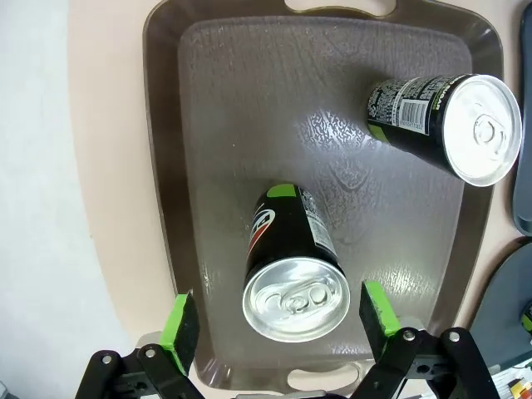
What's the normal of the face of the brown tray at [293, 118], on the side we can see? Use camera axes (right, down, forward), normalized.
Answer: x=-0.02, y=0.35, z=-0.94
